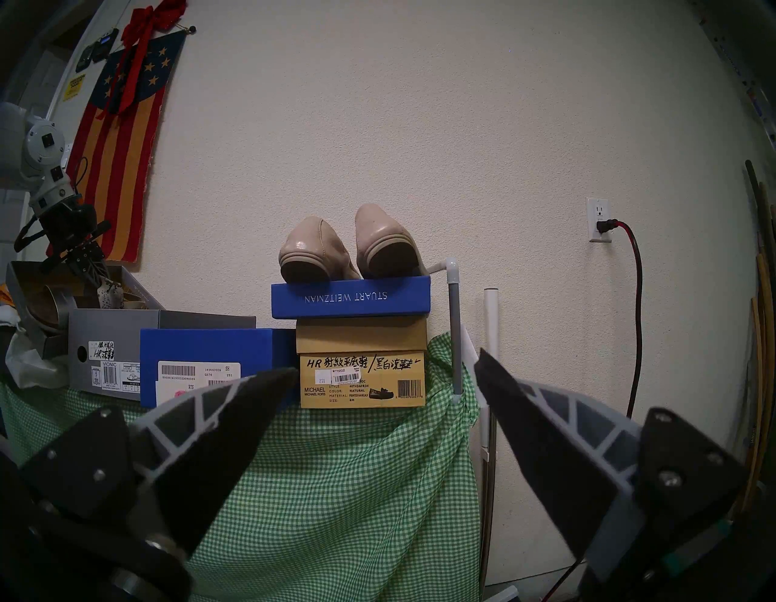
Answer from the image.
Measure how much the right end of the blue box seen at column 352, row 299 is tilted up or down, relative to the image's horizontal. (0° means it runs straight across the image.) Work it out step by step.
Ends: right column 431, row 295; left column 271, row 303
Result: 3° up.
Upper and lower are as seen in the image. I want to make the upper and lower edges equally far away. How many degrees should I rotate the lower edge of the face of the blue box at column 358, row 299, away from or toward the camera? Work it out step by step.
Normal (right, down, forward): (-0.11, 0.07, -0.99)
Result: Turn it 3° toward the camera.
